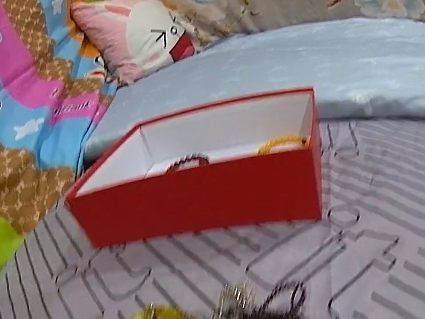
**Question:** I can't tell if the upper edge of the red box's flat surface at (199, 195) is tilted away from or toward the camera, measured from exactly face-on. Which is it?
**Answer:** toward

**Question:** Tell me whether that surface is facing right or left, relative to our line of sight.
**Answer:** left

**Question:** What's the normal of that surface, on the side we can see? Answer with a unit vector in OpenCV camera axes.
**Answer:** (-0.21, 0.48, -0.85)

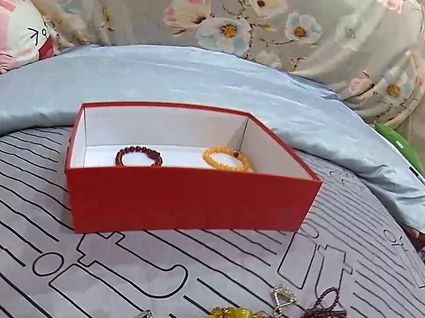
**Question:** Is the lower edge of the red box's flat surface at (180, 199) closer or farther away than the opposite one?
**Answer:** farther away

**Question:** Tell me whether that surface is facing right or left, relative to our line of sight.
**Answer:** right

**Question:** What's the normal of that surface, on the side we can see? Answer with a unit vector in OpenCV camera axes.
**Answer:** (0.28, 0.51, -0.82)

